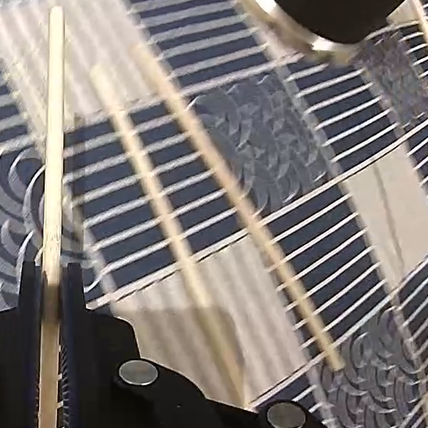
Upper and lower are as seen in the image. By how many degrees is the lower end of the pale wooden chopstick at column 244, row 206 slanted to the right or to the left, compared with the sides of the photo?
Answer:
To the right by 32°.
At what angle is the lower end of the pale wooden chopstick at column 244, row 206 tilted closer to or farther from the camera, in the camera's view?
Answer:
Farther from the camera by 5°.
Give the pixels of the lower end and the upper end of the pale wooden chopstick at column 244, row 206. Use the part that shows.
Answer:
column 340, row 371 and column 134, row 47
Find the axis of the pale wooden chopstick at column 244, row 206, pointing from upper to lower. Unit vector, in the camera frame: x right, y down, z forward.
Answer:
[0.55, 0.83, 0.05]
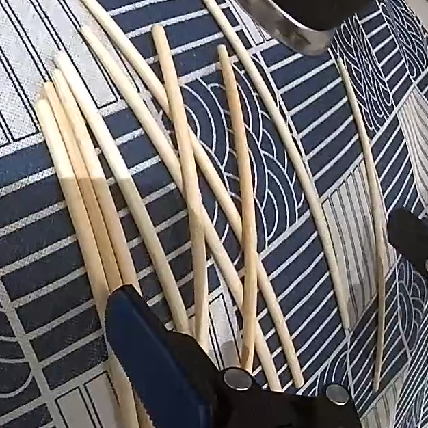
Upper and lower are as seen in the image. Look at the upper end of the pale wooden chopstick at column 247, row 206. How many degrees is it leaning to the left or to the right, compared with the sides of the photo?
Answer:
To the left by 4°.
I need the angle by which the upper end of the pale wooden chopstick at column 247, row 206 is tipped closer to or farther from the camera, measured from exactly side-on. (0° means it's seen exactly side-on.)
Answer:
Farther from the camera by 3°.
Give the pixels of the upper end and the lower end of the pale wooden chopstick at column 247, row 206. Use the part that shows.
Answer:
column 220, row 44 and column 243, row 371
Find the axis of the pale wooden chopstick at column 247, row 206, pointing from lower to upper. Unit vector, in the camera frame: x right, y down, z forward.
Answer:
[-0.08, -1.00, 0.04]
